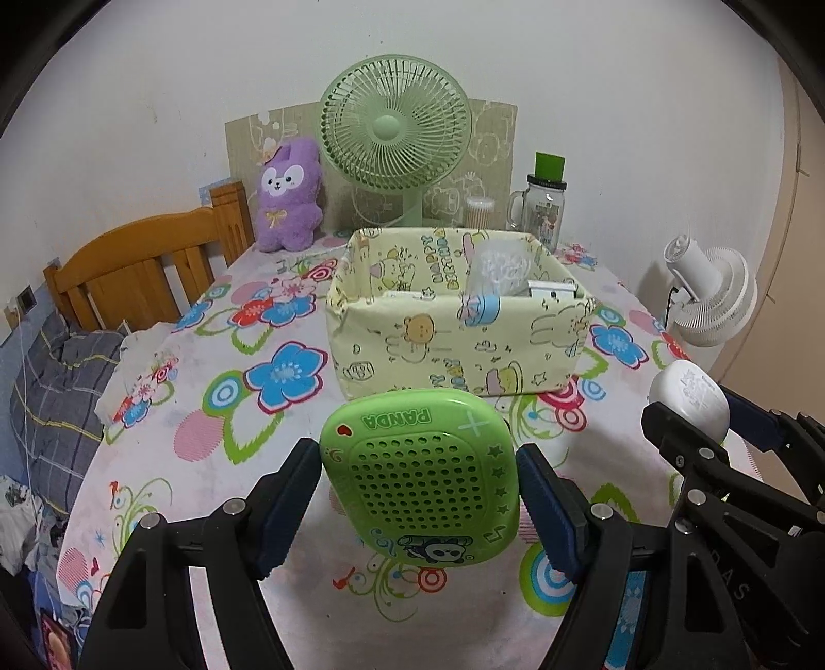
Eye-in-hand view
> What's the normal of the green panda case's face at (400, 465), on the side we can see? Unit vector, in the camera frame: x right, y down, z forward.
x=-0.19, y=0.21, z=-0.96
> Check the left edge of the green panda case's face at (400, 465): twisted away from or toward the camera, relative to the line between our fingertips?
Away from the camera.
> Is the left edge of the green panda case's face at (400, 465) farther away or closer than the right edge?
Farther away.
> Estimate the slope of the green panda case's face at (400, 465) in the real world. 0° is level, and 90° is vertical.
66 degrees.
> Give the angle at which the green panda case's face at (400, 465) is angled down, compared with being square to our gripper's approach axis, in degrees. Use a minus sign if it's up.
2
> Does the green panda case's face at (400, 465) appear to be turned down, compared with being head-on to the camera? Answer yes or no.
Yes.
